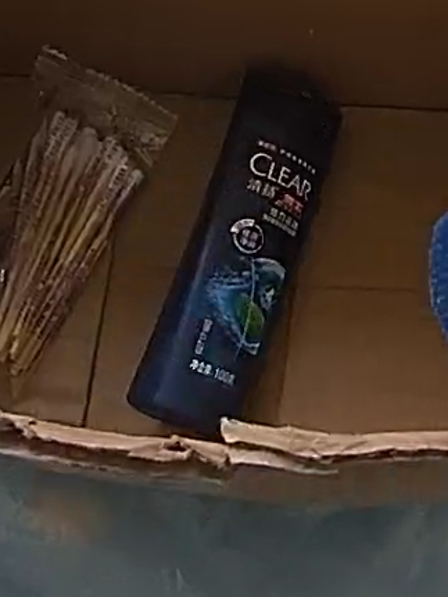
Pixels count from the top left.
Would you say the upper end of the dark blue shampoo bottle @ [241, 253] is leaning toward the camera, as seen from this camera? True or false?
false
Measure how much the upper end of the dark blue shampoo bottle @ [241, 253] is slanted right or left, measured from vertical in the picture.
right by 20°
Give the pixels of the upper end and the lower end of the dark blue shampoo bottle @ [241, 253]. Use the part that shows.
[303, 72] and [173, 430]
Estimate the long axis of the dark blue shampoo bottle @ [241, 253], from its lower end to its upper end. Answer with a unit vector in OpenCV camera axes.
(0.33, -0.91, 0.24)
